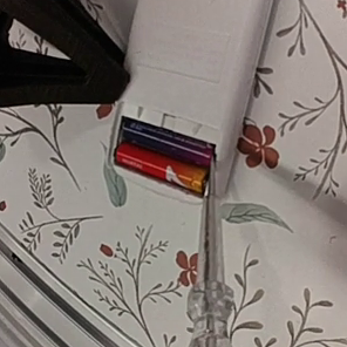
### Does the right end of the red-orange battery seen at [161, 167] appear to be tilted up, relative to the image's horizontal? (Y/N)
N

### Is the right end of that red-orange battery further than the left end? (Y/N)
N

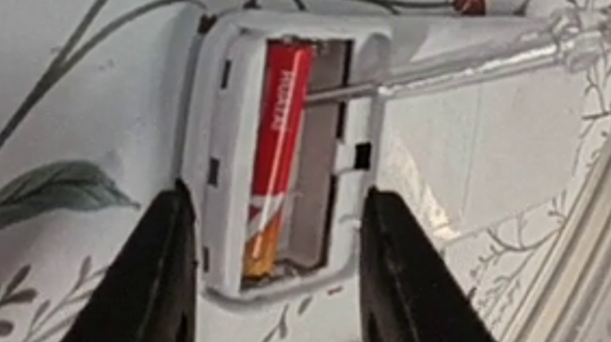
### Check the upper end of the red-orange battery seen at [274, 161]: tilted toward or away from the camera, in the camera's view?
toward

